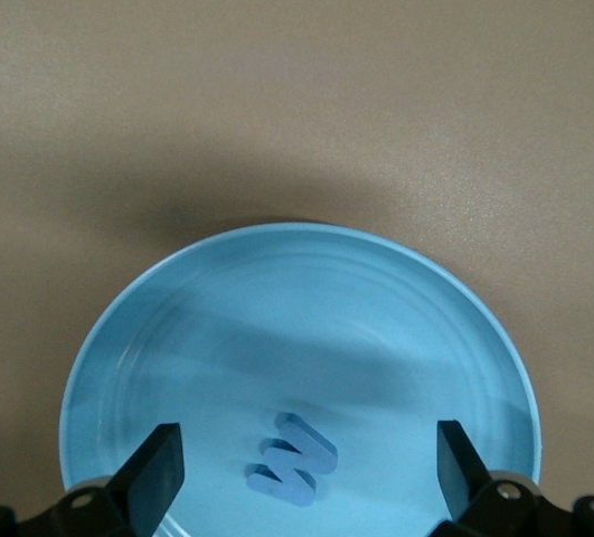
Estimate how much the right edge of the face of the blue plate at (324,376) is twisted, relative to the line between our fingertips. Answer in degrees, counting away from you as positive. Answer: 0
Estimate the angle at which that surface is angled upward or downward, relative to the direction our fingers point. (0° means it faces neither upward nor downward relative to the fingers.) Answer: 2° down
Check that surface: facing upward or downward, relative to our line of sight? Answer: Down
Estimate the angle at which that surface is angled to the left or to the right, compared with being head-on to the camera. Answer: 1° left
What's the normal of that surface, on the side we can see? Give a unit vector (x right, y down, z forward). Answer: [-0.08, 0.15, -0.99]
